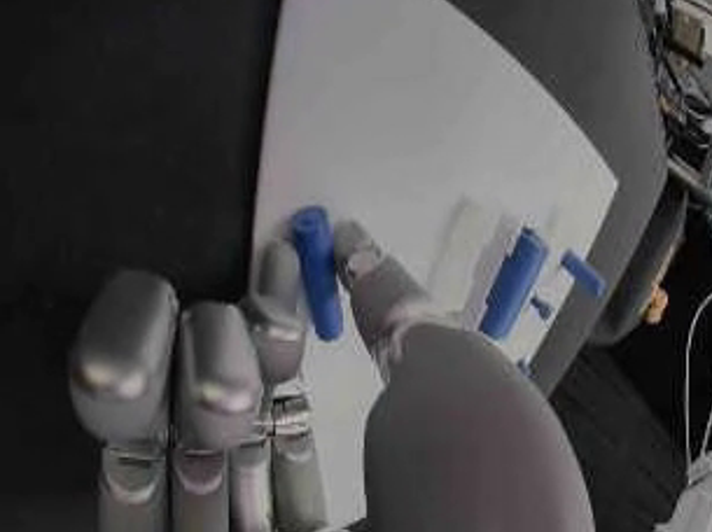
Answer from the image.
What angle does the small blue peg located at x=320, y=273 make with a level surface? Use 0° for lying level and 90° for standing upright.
1°.

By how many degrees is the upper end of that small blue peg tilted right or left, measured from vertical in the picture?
10° left.

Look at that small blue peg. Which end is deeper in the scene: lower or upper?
The lower end.

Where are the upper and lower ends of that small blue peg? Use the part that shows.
x=308, y=207 and x=331, y=339

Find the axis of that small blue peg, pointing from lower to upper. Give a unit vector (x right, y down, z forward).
x=-0.10, y=-0.80, z=-0.59

